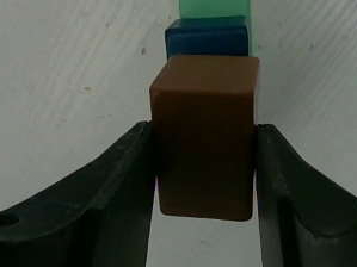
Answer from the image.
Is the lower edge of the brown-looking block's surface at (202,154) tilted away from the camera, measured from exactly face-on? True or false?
True.

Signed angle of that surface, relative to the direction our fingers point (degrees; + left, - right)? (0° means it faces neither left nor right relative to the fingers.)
9

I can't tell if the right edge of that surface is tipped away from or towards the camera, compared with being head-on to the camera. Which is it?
Towards the camera.

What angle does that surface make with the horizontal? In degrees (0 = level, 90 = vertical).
10°.

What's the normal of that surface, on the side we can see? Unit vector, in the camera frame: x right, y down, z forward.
[-0.22, 0.49, -0.84]

